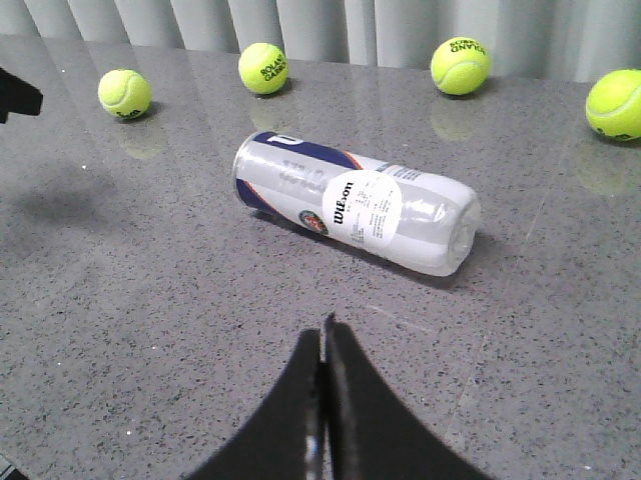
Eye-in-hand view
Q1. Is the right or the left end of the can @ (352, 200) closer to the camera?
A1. The right end.

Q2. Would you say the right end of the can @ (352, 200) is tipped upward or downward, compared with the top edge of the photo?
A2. Down.

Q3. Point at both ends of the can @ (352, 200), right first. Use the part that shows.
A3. (472, 243) and (235, 157)

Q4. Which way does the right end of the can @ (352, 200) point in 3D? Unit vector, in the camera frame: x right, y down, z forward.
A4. (0.80, 0.34, -0.49)

